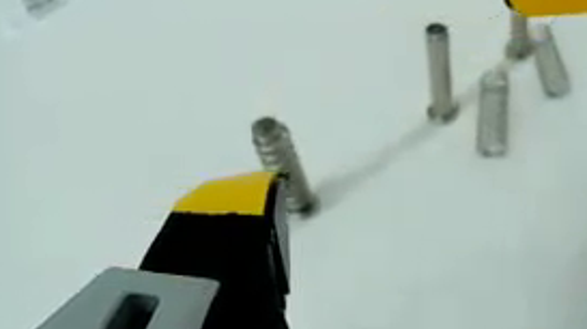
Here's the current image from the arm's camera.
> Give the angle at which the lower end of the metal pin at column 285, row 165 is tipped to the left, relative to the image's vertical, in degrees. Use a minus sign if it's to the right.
-27
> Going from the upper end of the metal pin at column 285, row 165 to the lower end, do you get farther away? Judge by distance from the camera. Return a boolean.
True
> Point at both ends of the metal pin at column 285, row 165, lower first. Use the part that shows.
column 310, row 211 and column 261, row 118
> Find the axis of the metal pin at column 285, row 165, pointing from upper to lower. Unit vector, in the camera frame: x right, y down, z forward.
[0.28, 0.60, 0.75]
